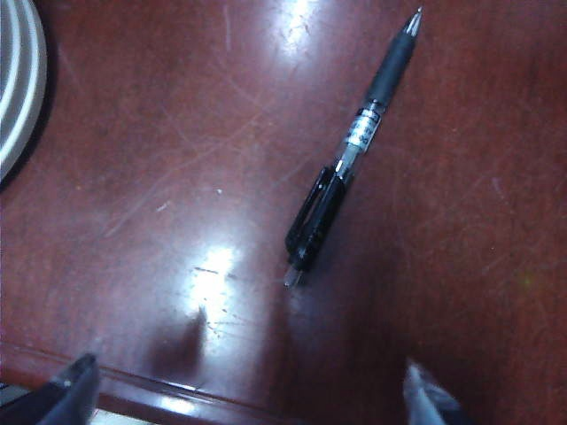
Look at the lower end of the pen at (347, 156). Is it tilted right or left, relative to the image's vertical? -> left
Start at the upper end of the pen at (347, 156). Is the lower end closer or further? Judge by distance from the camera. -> closer
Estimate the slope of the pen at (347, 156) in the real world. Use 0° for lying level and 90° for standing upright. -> 1 degree
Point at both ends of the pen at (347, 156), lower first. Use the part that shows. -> (282, 283) and (422, 8)
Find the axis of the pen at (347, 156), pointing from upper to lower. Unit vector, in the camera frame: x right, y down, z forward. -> x=-0.46, y=0.88, z=-0.11
